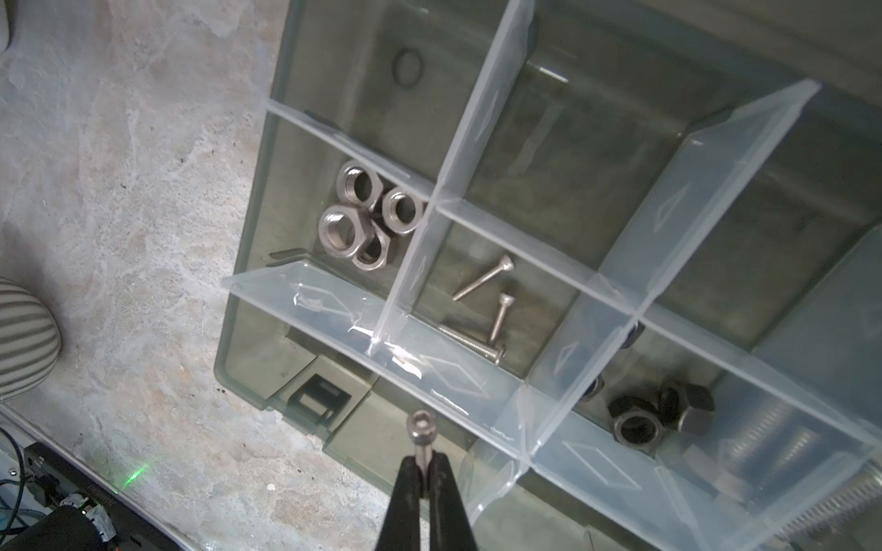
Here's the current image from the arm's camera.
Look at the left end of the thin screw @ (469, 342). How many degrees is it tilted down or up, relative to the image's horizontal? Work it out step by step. Ends: left (437, 326); right (502, 358)
Result: 26 degrees up
